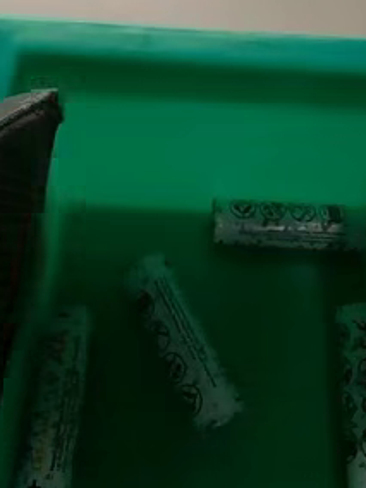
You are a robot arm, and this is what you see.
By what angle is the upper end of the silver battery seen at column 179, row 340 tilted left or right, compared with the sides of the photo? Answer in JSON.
{"direction": "left", "degrees": 27}
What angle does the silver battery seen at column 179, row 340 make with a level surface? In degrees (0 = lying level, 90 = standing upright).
4°
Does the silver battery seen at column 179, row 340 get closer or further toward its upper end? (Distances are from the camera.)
Further
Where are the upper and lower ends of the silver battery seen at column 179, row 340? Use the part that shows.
column 138, row 261 and column 222, row 425
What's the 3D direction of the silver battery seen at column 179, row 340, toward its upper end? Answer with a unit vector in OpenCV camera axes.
x=-0.46, y=-0.81, z=0.37
